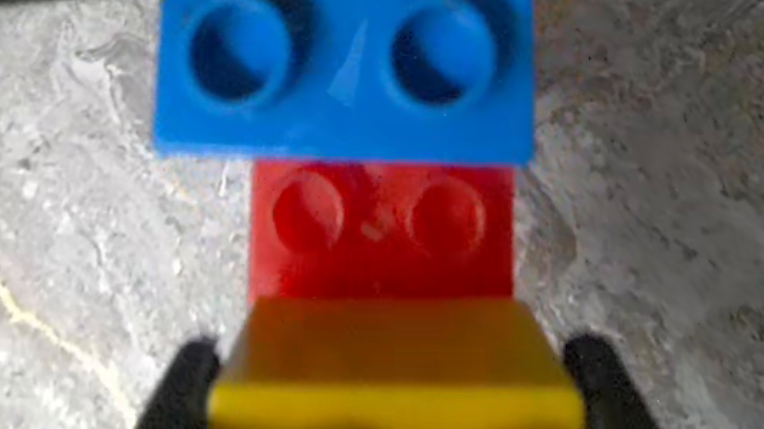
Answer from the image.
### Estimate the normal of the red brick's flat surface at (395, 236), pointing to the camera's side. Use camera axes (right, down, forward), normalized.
x=-0.01, y=0.38, z=-0.93

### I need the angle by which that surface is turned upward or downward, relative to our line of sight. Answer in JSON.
{"direction": "down", "degrees": 23}

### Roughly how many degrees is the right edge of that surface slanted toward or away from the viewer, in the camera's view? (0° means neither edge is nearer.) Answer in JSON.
{"direction": "none", "degrees": 0}

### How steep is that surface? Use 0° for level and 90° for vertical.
18°

